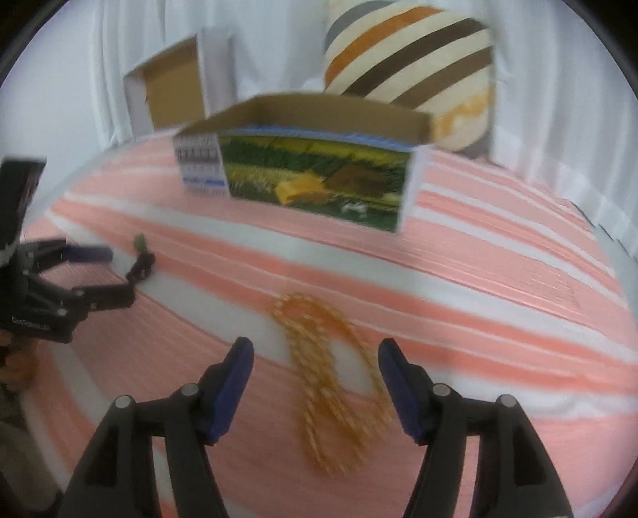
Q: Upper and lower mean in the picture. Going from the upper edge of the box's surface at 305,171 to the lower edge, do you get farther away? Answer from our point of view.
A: Yes
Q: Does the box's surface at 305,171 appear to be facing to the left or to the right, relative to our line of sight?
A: To the left
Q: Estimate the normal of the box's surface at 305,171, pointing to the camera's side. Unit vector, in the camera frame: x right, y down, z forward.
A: [-0.37, 0.66, -0.65]
